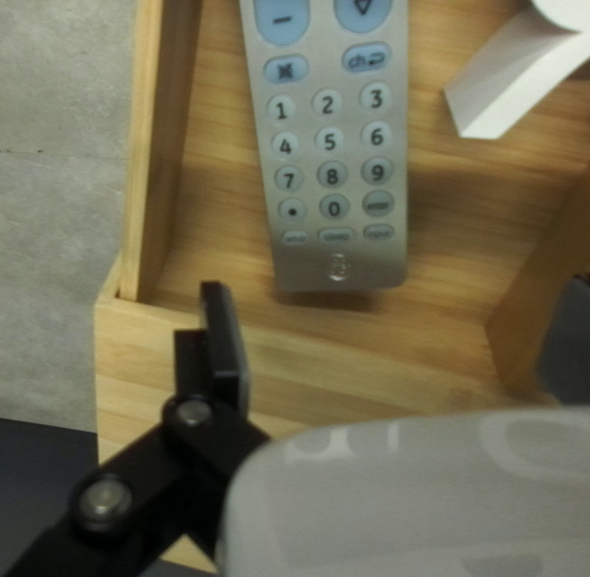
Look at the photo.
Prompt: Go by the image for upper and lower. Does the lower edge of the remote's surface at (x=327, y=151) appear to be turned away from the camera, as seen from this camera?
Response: yes

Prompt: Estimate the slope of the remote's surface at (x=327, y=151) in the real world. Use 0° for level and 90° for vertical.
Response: 9°

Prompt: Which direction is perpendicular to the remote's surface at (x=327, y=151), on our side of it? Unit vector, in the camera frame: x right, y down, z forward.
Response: x=-0.03, y=0.56, z=-0.83

